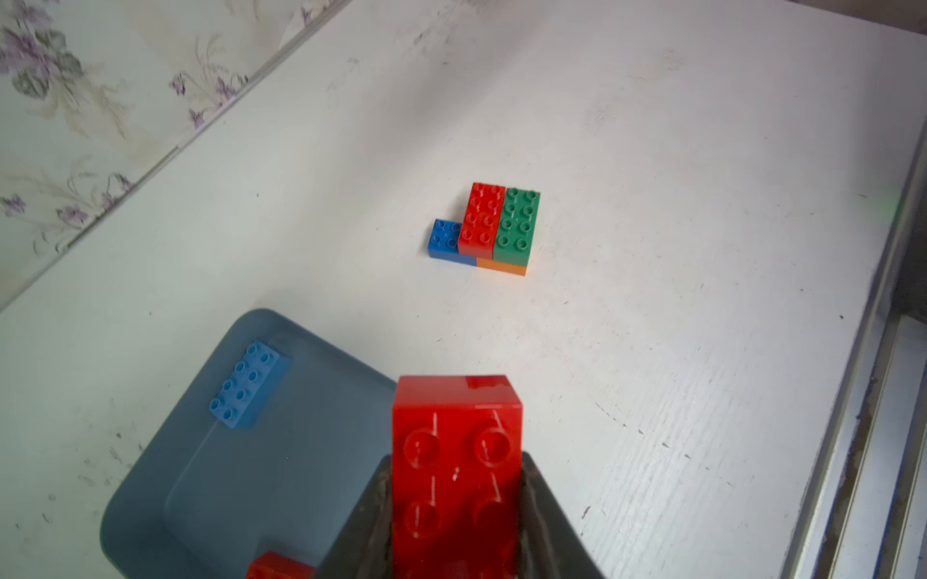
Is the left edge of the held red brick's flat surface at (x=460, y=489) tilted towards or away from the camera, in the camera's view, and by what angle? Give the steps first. Normal (right, down, forward): (0.08, 0.04, -1.00)
Result: 5 deg towards
